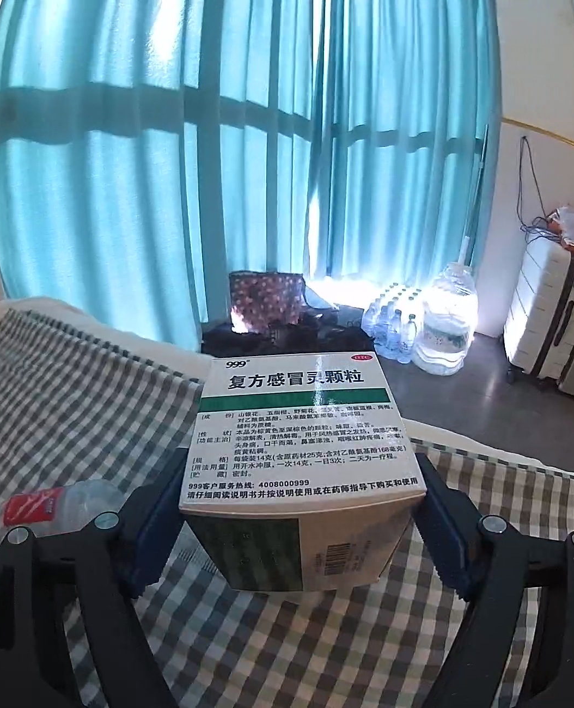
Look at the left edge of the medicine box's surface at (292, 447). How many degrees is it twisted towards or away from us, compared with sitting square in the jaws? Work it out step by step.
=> Normal (right, down, forward): x=-0.06, y=-0.81, z=-0.58
Line between the fingertips: x=1.00, y=0.00, z=-0.04
Result: away by 2°
